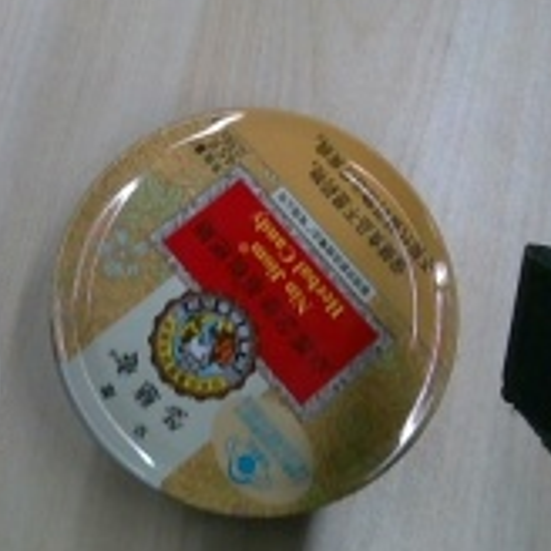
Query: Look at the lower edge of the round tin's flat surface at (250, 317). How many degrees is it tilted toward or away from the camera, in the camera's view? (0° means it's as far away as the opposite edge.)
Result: 6 deg toward
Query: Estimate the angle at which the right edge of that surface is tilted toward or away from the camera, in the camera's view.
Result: 7 deg away
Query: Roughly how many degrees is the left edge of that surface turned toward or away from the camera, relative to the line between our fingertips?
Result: 3 deg toward
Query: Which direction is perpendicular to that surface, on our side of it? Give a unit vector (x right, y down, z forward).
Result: [0.16, -0.16, -0.97]
